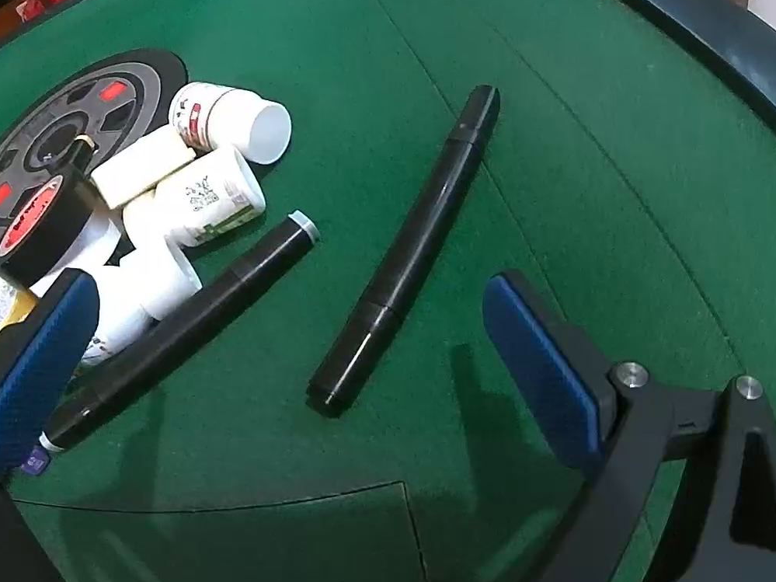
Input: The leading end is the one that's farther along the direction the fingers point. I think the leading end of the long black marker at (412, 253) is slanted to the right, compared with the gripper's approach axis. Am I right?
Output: Yep
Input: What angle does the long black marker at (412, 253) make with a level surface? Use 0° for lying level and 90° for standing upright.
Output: 3 degrees
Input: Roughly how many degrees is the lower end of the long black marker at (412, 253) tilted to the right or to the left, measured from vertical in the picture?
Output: 28 degrees to the left
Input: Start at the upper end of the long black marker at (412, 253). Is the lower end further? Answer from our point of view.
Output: Nope
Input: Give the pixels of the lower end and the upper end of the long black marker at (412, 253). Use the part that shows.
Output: (320, 412) and (490, 85)
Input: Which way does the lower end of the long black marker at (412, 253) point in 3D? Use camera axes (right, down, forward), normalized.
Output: [-0.43, 0.81, -0.40]
